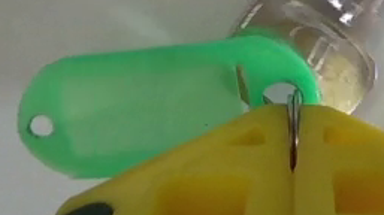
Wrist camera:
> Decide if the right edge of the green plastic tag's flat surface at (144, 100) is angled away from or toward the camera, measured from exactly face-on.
toward the camera
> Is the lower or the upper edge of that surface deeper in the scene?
the lower edge
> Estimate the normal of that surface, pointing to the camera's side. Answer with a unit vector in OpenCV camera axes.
x=-0.27, y=0.30, z=-0.92
